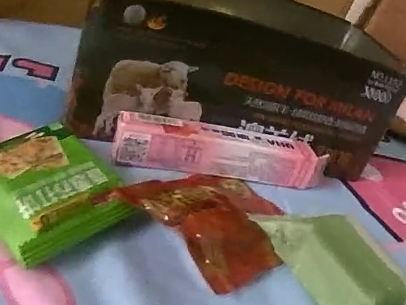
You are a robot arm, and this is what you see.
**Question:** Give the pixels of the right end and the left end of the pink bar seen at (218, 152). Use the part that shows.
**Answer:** (324, 172) and (112, 137)

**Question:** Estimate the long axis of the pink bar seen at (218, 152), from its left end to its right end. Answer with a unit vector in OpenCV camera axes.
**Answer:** (0.95, 0.17, 0.27)

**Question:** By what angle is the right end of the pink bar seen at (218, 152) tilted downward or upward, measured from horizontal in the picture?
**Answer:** downward by 9°

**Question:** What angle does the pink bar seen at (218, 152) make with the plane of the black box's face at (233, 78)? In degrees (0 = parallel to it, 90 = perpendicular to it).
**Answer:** 1°

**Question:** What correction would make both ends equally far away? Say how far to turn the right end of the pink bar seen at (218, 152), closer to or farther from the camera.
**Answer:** turn it closer to the camera by 18°

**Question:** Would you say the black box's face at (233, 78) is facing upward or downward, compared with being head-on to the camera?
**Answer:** downward

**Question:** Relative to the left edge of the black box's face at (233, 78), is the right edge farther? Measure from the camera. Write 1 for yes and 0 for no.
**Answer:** 1

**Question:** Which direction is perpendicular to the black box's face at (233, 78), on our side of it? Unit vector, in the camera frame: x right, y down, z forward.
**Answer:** (0.15, 0.47, -0.87)

